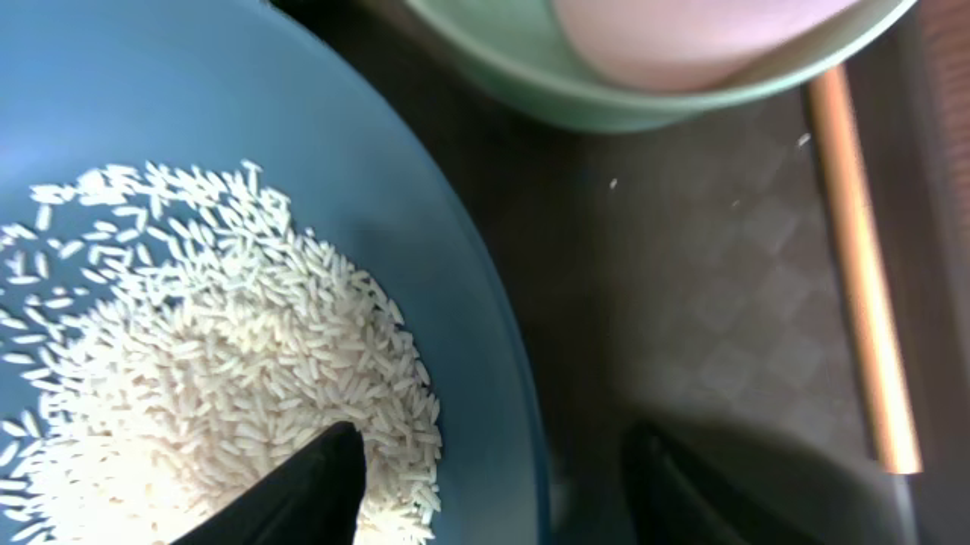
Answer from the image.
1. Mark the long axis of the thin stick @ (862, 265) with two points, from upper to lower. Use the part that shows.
(824, 71) and (903, 473)
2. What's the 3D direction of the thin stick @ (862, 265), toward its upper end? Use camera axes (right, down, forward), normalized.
(-0.17, -0.98, 0.03)
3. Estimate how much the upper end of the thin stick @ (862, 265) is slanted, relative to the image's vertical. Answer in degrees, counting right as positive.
-11
